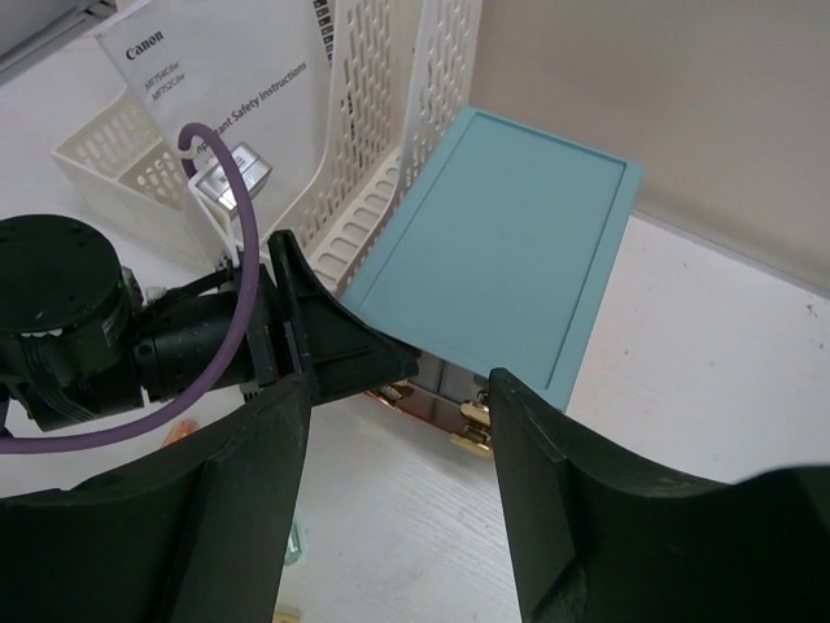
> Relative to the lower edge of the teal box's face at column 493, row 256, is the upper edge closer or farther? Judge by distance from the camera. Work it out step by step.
Normal (right, down, forward): [0.03, -0.48, -0.87]
Result: Farther.
